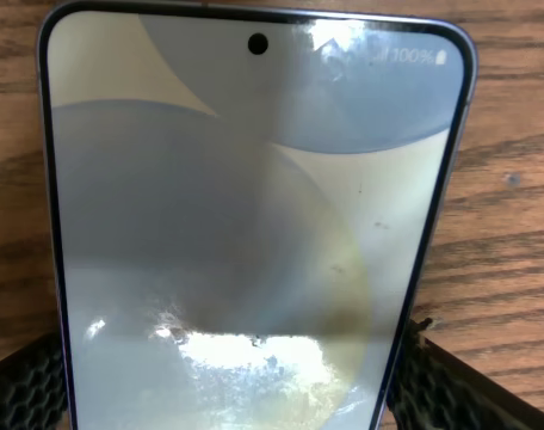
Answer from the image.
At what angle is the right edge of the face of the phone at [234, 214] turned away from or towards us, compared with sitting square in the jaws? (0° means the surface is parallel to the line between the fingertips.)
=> 0 degrees
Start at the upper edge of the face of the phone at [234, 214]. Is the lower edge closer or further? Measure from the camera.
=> further
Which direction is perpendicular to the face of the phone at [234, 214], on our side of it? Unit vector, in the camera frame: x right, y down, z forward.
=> x=0.14, y=0.34, z=-0.93
